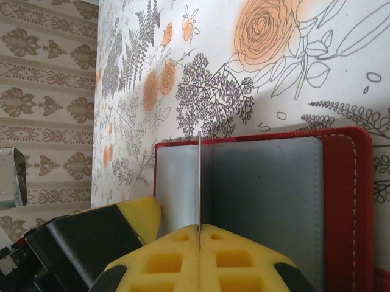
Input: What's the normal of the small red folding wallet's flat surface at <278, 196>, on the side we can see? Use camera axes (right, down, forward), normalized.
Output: [-0.85, -0.07, -0.53]
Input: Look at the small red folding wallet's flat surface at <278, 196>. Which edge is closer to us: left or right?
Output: right
